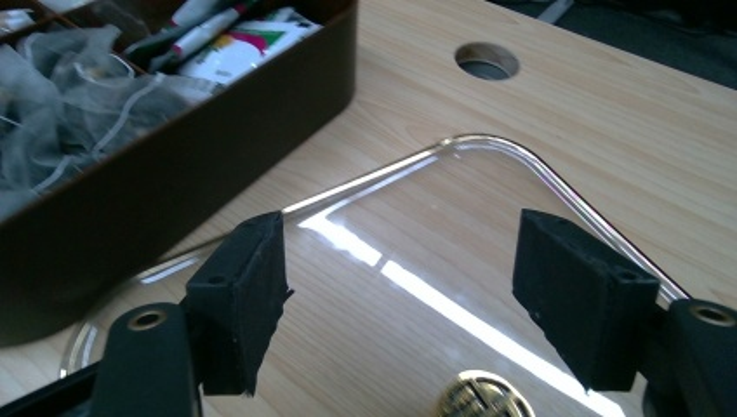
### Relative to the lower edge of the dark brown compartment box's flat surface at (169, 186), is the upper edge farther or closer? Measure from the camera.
closer

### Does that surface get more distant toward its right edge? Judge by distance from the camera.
yep

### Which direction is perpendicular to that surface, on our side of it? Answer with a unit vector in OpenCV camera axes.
x=0.79, y=0.53, z=-0.32

